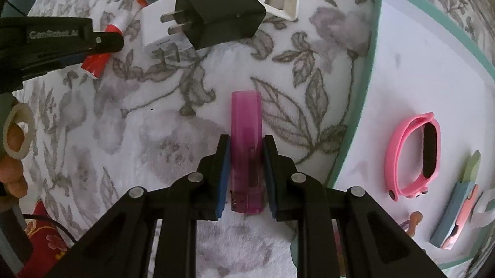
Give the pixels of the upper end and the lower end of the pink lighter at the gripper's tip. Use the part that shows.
(245, 90) and (246, 213)
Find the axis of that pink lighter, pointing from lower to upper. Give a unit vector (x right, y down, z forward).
(-0.01, -1.00, -0.02)
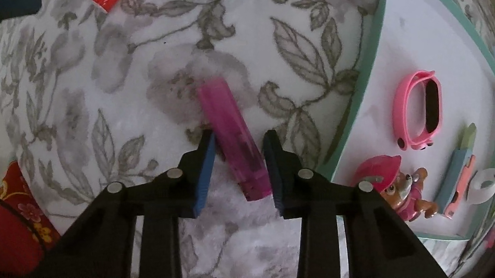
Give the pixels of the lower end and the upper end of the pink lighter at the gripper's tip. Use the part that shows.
(264, 197) and (207, 81)
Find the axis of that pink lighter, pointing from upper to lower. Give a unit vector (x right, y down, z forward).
(0.43, 0.90, 0.04)
